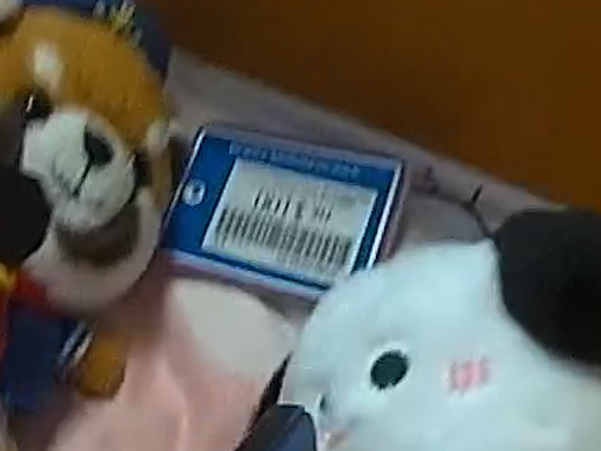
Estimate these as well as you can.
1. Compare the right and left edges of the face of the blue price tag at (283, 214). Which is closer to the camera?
Right.
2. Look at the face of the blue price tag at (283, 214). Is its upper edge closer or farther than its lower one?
Farther.
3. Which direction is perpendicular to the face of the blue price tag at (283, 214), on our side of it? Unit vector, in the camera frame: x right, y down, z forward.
(-0.16, -0.40, -0.90)
